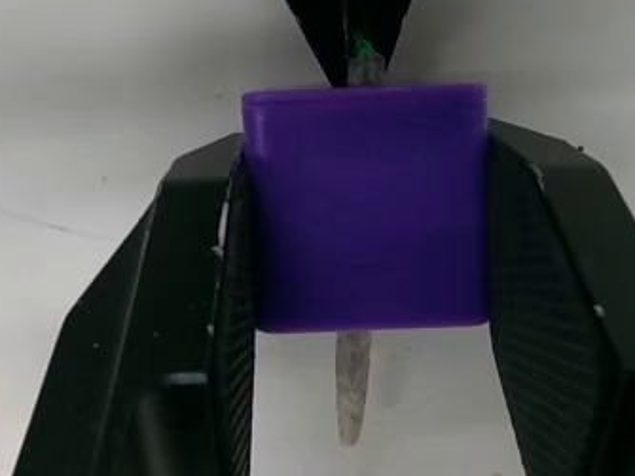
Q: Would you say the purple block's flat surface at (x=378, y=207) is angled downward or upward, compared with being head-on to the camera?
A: Downward
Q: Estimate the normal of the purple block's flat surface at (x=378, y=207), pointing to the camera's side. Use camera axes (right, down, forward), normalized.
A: (0.04, 0.23, -0.97)
